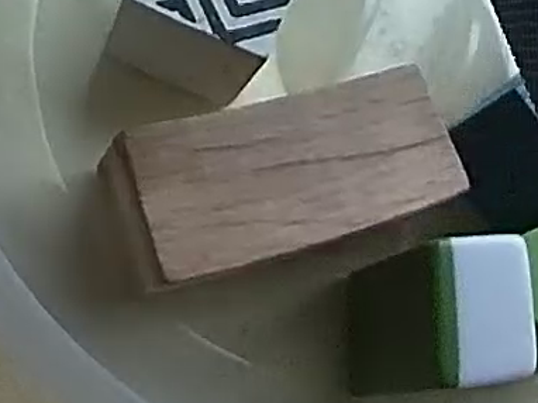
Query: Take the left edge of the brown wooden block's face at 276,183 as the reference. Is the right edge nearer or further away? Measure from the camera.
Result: further away
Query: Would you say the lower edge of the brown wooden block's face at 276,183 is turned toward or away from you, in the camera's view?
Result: toward
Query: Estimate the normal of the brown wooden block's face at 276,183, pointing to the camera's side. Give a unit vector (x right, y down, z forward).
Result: (0.29, -0.22, -0.93)
